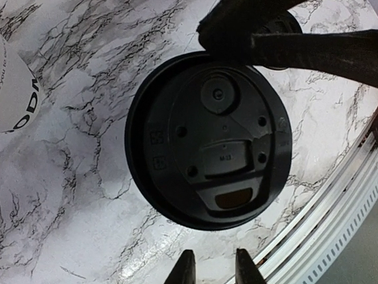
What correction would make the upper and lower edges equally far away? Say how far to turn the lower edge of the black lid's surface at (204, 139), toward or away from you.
Turn it away from me by 4 deg
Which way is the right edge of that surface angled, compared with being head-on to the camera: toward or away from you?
Away
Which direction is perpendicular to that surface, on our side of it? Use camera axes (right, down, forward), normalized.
x=0.20, y=-0.06, z=-0.98
